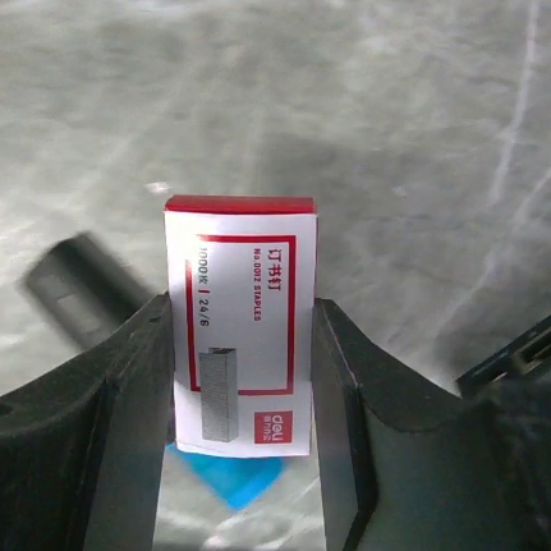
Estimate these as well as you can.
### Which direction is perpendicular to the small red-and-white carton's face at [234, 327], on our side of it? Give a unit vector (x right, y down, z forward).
x=-0.01, y=0.36, z=-0.93

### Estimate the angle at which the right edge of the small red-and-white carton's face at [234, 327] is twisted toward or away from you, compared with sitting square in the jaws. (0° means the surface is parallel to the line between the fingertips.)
1° toward.

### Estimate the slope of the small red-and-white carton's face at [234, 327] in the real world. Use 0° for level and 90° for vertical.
9°.

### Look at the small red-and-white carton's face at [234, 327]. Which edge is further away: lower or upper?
Lower.

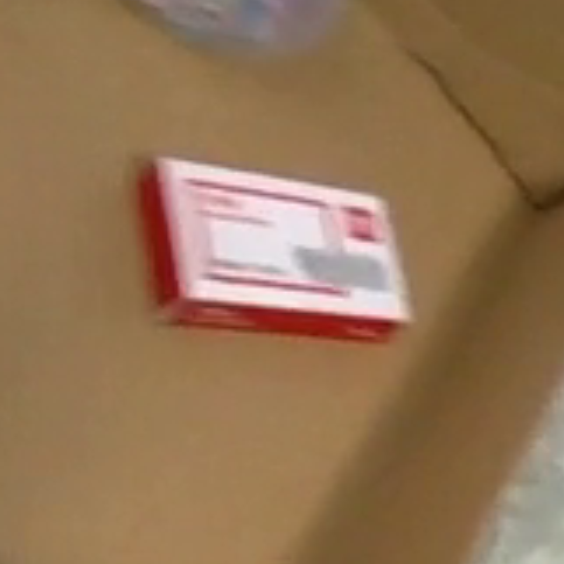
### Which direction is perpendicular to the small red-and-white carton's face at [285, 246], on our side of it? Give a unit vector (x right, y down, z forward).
x=0.55, y=-0.39, z=-0.74

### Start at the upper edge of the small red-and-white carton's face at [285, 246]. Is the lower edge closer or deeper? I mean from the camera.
Closer.

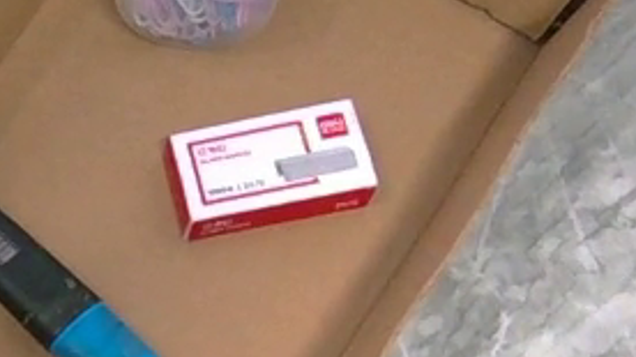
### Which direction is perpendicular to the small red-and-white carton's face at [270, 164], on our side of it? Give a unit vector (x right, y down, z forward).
x=0.26, y=-0.47, z=-0.84

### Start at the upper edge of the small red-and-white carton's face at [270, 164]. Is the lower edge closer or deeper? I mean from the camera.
Closer.

